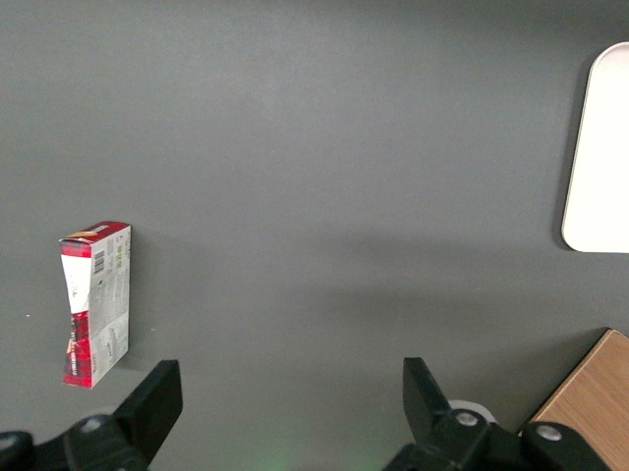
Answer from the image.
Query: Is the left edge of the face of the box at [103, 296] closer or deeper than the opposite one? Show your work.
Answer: Normal (right, down, forward): x=0.98, y=0.17, z=-0.03
Result: closer
